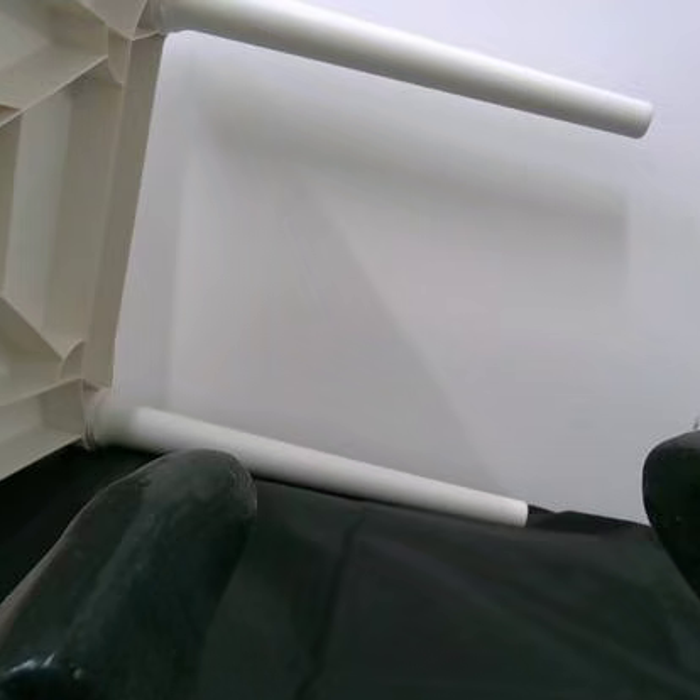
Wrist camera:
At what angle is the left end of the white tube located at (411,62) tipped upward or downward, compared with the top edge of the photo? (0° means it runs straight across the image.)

13° up

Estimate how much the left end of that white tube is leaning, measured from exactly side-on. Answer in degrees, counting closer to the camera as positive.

5

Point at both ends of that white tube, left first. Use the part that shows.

(158,5) and (651,118)

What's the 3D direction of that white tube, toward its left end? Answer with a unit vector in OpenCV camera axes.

(-0.98, -0.16, -0.07)

